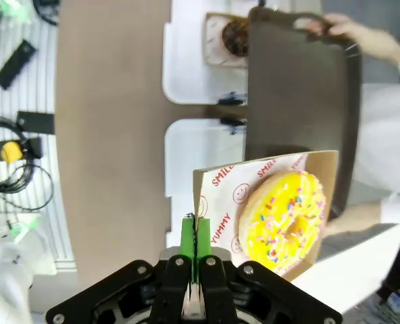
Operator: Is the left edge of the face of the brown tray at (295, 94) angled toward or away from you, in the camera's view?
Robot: Toward
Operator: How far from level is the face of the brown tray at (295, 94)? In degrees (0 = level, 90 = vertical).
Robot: 3 degrees
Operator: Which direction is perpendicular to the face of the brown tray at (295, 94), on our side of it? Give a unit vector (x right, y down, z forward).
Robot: [0.36, 0.19, -0.91]
